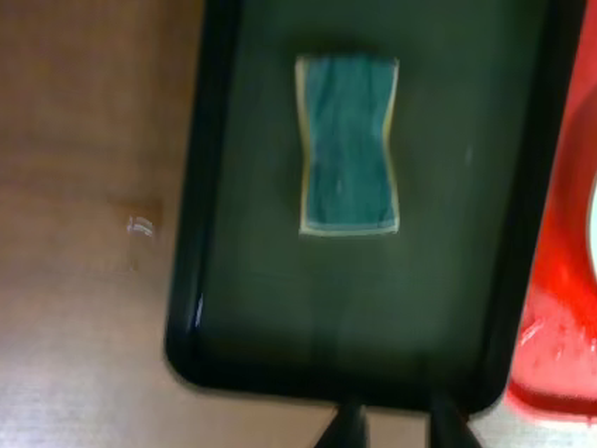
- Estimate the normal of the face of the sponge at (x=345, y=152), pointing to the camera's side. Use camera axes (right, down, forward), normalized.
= (-0.10, 0.06, -0.99)
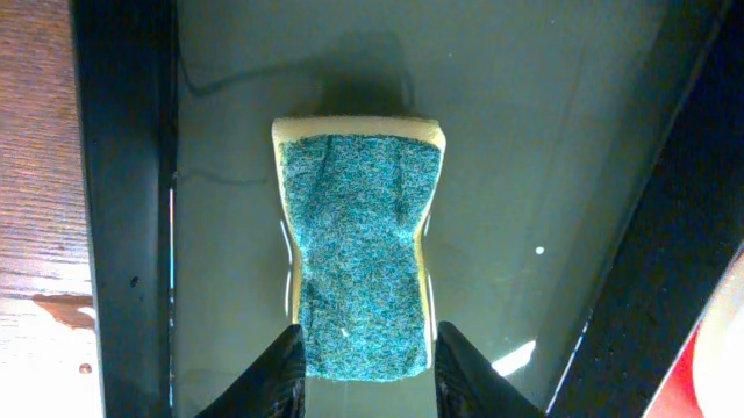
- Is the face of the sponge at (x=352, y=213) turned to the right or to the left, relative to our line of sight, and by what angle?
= 3 degrees left
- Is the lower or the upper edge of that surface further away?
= lower
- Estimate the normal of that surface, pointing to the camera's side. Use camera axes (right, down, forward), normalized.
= (-0.01, 0.31, -0.95)
